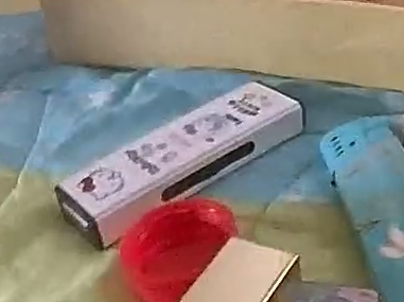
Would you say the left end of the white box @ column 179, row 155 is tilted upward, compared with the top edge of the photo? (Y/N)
N
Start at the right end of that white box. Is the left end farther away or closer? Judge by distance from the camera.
closer
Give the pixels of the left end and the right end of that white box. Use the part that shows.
column 67, row 221 and column 294, row 93
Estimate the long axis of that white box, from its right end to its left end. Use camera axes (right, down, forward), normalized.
[-0.78, 0.44, -0.45]
